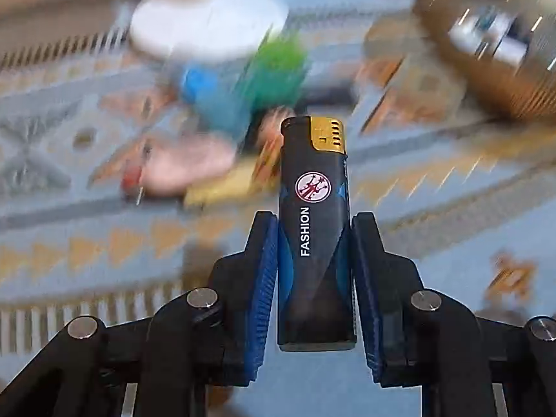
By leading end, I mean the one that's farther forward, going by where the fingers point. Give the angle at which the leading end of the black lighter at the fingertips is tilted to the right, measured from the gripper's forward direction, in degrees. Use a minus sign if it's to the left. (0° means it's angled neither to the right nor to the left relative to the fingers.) 0
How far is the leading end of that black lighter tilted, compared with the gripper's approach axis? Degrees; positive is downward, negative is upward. -36
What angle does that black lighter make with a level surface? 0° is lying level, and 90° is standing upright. 9 deg
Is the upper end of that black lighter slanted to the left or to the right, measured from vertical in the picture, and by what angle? 1 deg left
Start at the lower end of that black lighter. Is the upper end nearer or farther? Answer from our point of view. Farther
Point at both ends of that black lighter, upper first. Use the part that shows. <313, 115> and <316, 352>
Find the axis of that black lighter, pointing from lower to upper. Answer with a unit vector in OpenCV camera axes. x=0.04, y=-0.90, z=0.44
